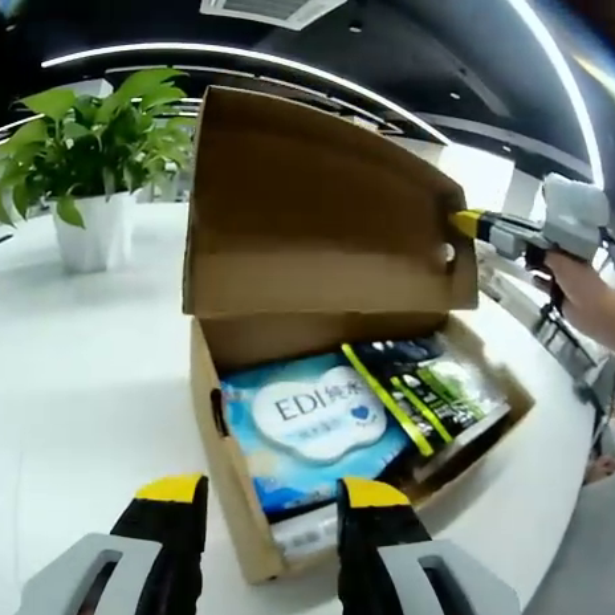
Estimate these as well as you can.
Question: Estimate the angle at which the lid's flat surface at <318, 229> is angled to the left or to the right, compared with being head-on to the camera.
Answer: 32 degrees right.

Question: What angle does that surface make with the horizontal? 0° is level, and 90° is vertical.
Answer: 66 degrees.

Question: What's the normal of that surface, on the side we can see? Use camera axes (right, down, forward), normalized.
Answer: (0.50, 0.15, -0.85)

